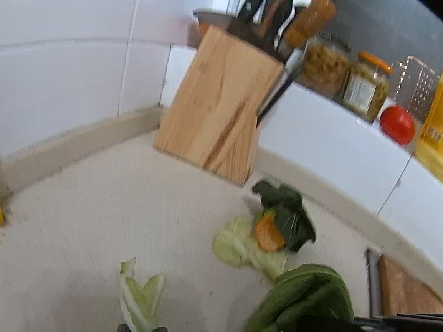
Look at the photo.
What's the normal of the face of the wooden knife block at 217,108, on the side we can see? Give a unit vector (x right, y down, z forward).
x=-0.31, y=0.30, z=-0.90
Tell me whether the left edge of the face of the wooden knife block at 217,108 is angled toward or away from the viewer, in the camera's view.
Away
